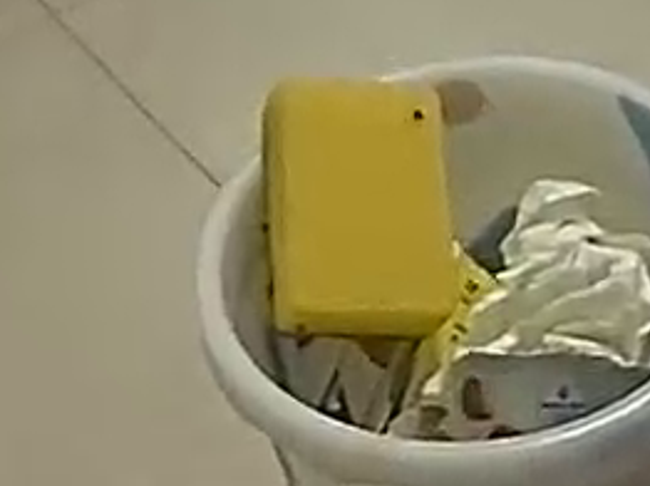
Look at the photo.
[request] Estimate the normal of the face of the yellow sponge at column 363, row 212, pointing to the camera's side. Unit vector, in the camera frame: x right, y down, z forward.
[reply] (0.13, -0.34, -0.93)
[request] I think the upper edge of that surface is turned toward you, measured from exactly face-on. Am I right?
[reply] no
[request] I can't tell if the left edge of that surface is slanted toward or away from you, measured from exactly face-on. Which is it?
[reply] toward me
